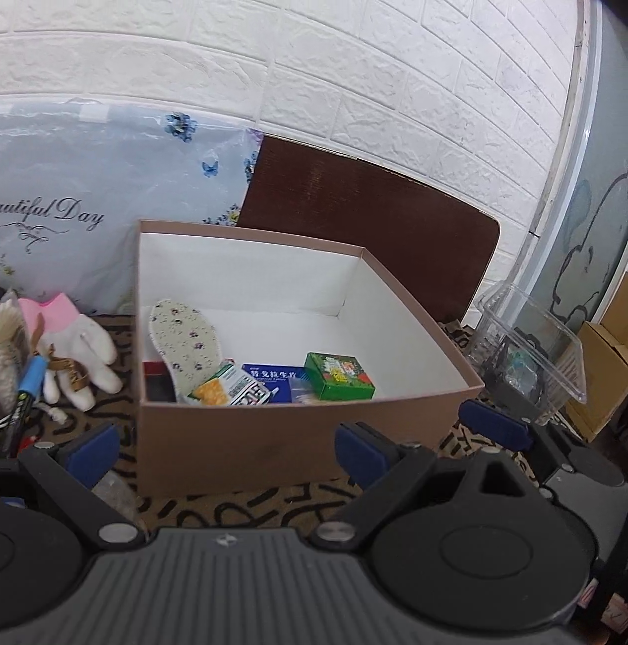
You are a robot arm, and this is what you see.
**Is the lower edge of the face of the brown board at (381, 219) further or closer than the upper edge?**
further

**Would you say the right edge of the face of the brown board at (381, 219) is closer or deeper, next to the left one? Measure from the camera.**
deeper

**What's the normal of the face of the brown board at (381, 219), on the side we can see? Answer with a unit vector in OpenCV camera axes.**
[0.40, 0.54, -0.74]

